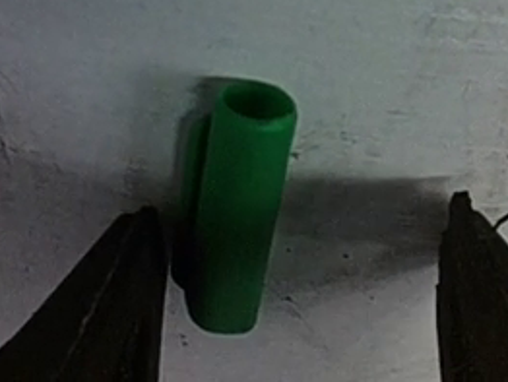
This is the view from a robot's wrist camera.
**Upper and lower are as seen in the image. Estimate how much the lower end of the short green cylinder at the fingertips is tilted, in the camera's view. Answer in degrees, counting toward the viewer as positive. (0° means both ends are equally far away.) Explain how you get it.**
Ends: lower (216,332); upper (256,81)
Axis, upper to lower (right, down, forward): x=-0.13, y=0.77, z=0.62
Result: -42

